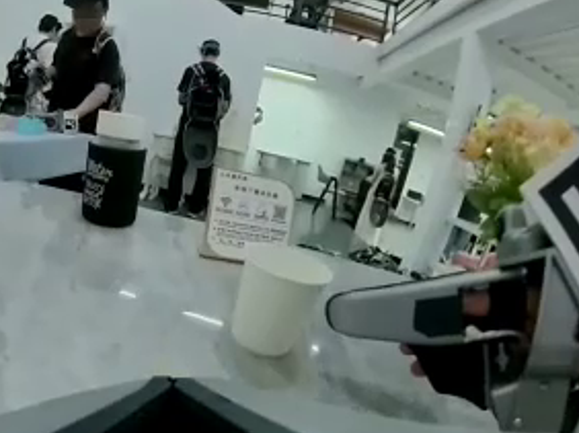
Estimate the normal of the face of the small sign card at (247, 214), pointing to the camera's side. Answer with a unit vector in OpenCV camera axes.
(0.47, -0.05, -0.88)
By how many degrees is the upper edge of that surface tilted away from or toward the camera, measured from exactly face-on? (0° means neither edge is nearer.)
3° away from the camera
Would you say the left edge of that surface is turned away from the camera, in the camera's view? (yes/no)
no
